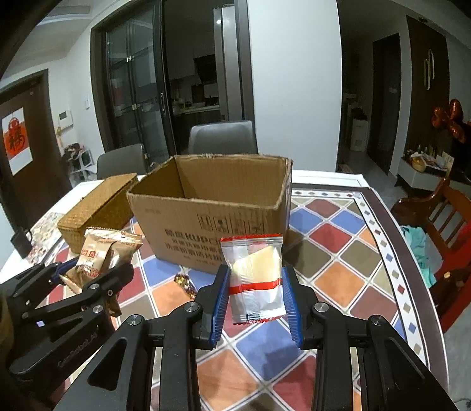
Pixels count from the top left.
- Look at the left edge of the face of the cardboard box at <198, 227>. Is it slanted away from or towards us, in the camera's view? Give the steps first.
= Normal (right, down, forward): [-0.34, 0.57, -0.75]
Result: Away from us.
